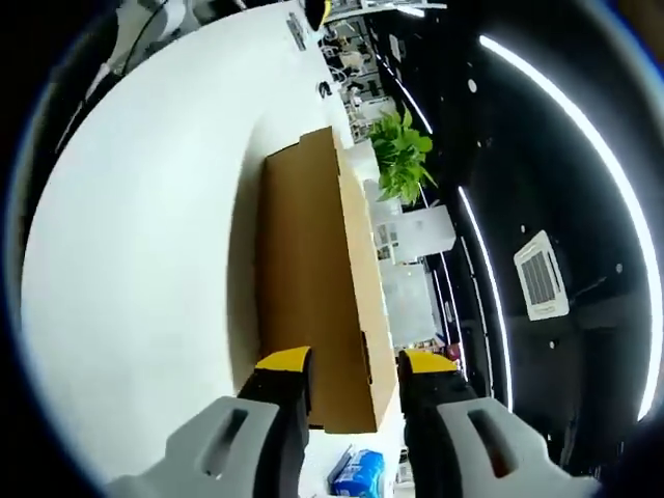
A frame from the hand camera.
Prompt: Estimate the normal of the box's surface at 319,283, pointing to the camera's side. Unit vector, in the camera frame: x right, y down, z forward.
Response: (-0.38, -0.32, -0.87)

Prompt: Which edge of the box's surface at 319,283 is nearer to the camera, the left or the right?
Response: the right edge

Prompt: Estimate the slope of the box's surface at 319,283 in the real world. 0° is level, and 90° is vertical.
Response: 88 degrees

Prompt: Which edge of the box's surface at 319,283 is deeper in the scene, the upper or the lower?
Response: the upper edge

